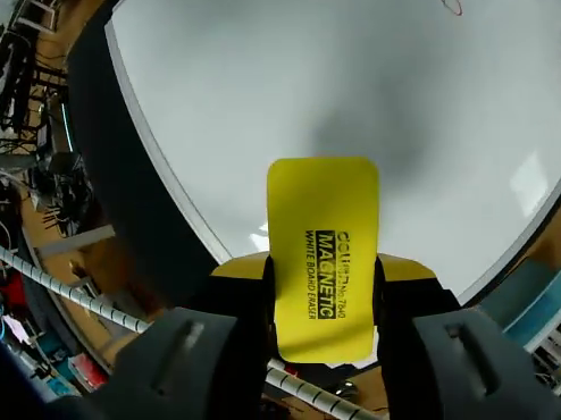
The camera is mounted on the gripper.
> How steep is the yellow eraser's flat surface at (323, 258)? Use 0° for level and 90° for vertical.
5 deg
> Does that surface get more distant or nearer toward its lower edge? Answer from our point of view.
more distant
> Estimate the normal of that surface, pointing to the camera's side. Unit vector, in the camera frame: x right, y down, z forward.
[-0.18, 0.12, -0.98]
